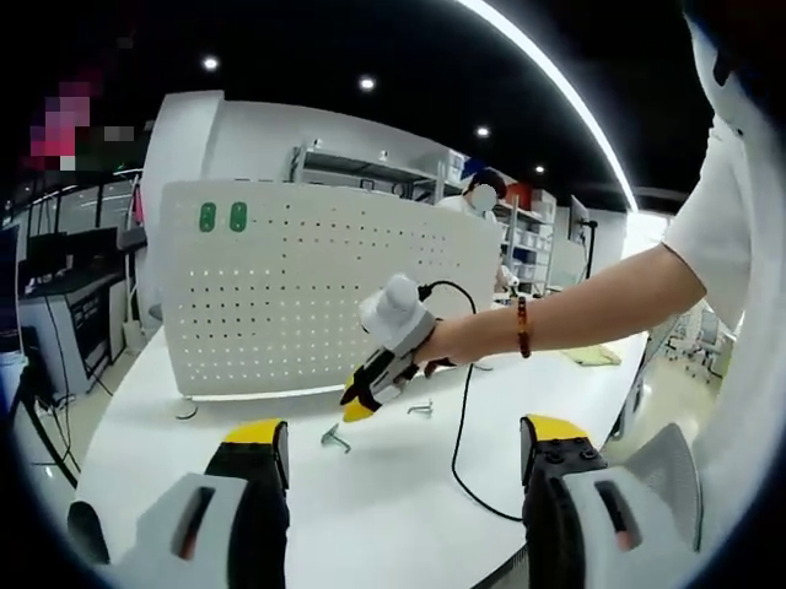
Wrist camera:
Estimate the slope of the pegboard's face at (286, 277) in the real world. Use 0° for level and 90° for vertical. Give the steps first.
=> Normal (right, down, forward): x=0.48, y=0.23, z=-0.85
Up: x=0.10, y=-0.97, z=-0.21
Result: 90°.
